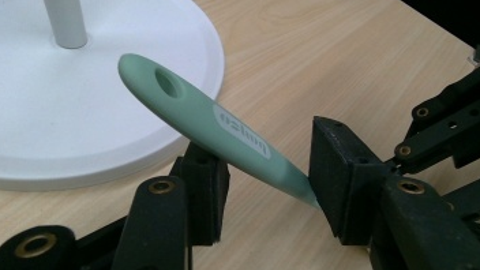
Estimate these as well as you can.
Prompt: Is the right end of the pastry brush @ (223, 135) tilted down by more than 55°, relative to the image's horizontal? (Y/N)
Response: N

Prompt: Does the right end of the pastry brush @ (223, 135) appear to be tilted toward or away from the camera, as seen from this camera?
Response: away

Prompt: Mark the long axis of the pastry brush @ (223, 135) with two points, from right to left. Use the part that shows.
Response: (323, 203) and (116, 63)

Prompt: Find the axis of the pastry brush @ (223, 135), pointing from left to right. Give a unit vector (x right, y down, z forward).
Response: (0.70, 0.49, 0.52)

